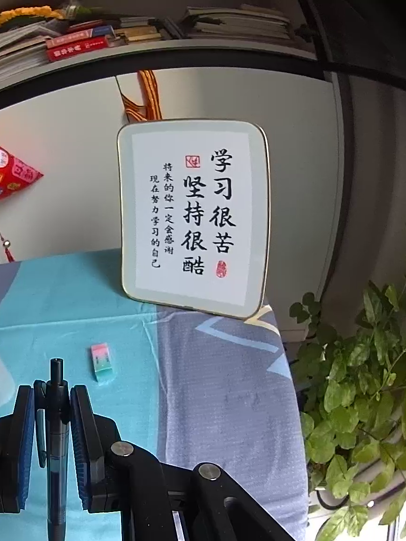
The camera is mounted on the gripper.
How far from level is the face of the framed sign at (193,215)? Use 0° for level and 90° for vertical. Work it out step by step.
Normal (right, down, forward): (-0.15, 0.17, -0.97)
Up: (0.03, -0.81, -0.58)
Result: 65 deg

